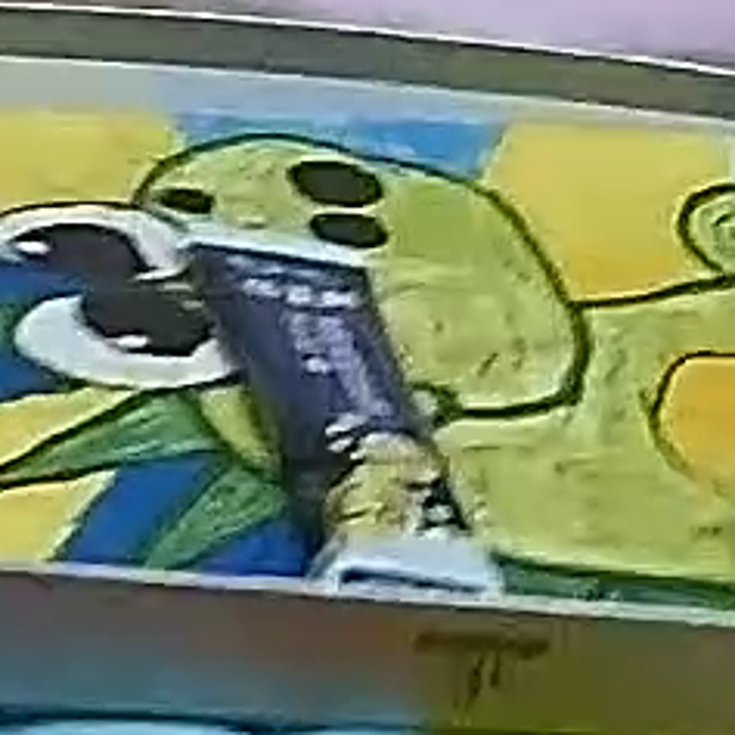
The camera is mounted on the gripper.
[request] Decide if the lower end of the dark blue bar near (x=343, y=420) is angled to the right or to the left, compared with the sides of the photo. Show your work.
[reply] Ends: lower (x=436, y=633); upper (x=246, y=210)
Result: to the right
